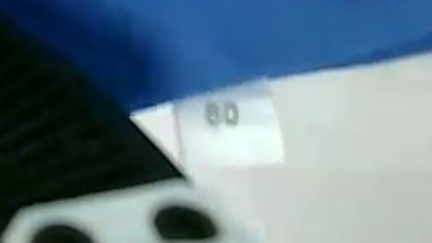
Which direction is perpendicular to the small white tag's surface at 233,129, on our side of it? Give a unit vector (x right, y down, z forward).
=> [0.20, 0.49, -0.85]
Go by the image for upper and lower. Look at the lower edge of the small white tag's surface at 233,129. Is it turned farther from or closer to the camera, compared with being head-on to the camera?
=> farther from the camera
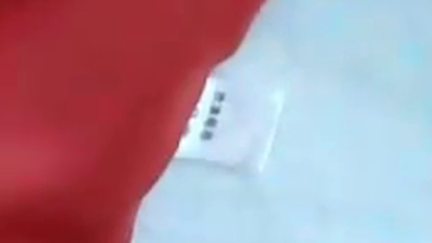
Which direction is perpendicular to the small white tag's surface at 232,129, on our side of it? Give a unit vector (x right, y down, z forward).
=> [0.11, 0.27, -0.96]
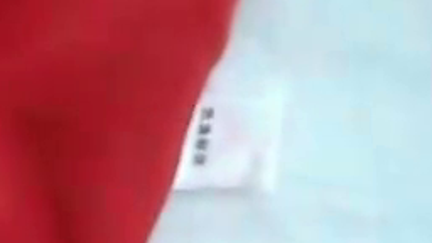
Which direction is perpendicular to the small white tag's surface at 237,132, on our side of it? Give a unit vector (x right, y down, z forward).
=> [0.11, 0.15, -0.98]
